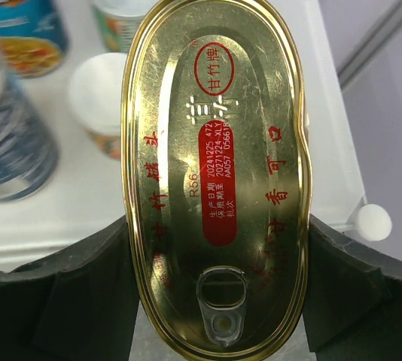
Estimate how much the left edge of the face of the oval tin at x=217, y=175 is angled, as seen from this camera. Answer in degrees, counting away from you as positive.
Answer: 3
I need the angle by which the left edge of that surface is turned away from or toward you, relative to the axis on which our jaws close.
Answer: Away from me by 3°
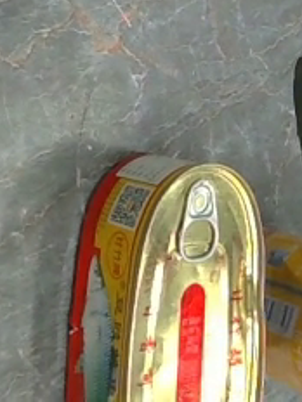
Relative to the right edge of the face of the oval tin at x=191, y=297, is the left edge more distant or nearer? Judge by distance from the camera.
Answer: Nearer
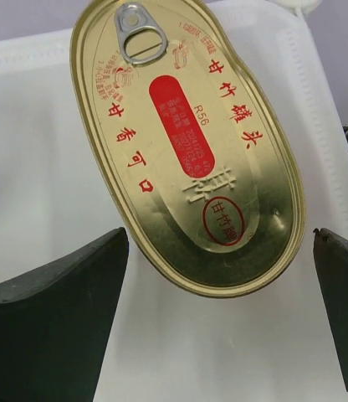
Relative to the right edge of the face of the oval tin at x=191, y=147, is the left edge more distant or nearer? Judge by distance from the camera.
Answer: More distant
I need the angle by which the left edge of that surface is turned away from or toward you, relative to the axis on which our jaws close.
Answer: Away from me by 3°
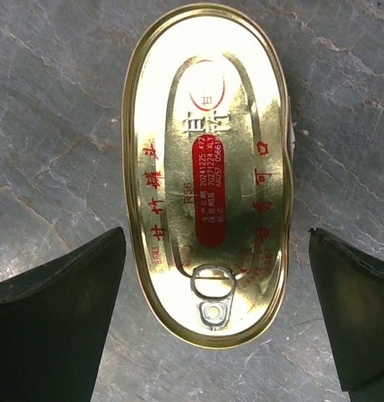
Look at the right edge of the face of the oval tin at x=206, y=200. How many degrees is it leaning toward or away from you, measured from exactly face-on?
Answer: Toward me by 10°
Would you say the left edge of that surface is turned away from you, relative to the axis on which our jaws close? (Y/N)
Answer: Y
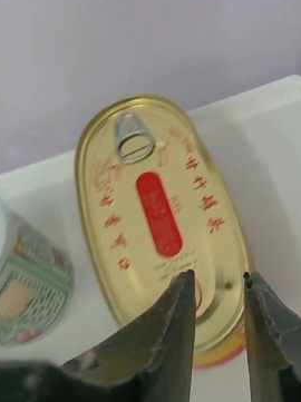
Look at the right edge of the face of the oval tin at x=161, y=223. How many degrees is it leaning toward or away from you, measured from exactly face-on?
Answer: Toward me by 20°
